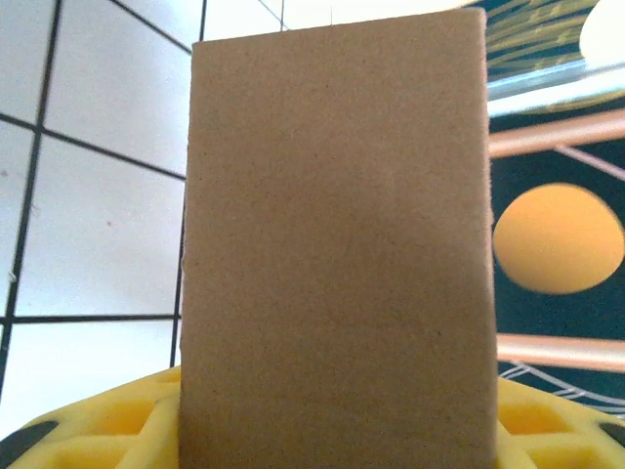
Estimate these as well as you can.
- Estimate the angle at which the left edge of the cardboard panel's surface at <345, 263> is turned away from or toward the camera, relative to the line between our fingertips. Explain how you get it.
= Normal (right, down, forward): (-0.14, -0.04, -0.99)
Line between the fingertips: (1.00, 0.00, 0.00)
Result: away by 8°
